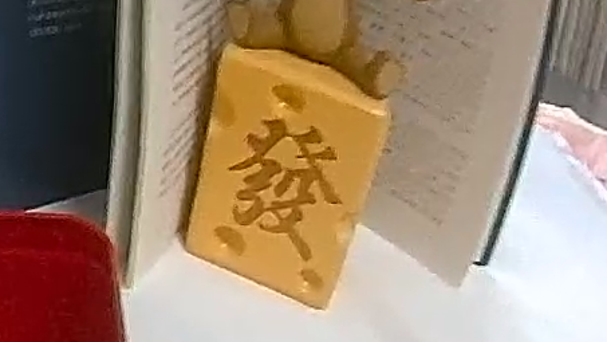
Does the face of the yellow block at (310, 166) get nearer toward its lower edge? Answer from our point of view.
no
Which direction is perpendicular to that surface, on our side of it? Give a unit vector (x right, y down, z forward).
x=-0.10, y=0.37, z=-0.92
